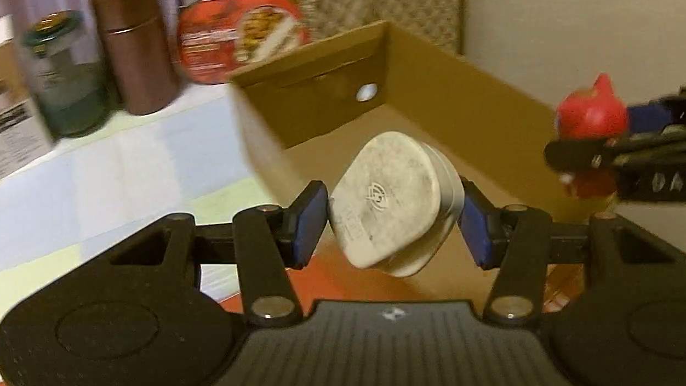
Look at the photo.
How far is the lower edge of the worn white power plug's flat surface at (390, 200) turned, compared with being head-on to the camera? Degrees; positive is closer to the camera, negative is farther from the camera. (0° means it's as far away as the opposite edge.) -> 8
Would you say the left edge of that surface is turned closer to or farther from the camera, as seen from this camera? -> farther
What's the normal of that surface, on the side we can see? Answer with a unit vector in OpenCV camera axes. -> [-0.66, -0.14, -0.74]
